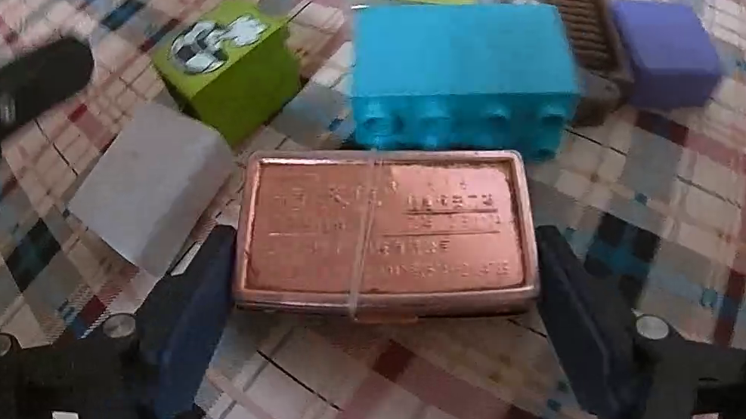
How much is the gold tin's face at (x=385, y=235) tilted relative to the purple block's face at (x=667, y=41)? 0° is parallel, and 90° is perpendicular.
3 degrees.
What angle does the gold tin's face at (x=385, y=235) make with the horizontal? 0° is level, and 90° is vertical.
2 degrees.
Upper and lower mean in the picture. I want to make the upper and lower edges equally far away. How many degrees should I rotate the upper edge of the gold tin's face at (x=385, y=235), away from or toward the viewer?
Turn it toward the viewer by 23 degrees.
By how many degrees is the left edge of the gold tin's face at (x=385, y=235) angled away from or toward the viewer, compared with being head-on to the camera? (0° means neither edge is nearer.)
Away from the viewer by 3 degrees.
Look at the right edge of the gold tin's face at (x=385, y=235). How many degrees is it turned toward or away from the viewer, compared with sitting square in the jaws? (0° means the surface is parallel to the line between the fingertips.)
Toward the viewer by 3 degrees.
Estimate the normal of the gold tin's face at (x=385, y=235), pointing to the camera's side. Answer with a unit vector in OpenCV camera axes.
(-0.07, -0.44, -0.90)
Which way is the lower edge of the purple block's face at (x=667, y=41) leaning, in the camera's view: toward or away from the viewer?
Toward the viewer.
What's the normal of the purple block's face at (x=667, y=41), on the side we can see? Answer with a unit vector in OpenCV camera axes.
(-0.11, -0.43, -0.90)
